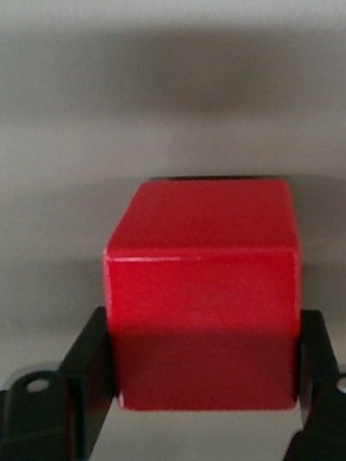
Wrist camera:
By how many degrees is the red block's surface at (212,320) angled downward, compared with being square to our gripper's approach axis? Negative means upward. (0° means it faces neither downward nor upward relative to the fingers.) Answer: 7
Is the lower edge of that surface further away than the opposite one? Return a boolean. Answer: True
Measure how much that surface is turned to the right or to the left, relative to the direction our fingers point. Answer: 1° to the left
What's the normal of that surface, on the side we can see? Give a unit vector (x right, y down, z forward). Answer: x=-0.13, y=0.37, z=-0.92
